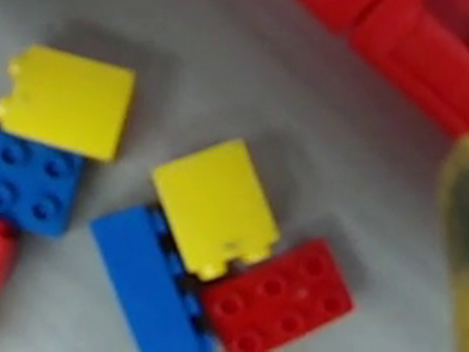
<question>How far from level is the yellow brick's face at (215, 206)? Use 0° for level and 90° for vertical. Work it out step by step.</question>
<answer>Normal (right, down, forward): [0.13, -0.07, -0.99]
Up: [0.14, -0.06, -0.99]
Result: 1 degree.</answer>
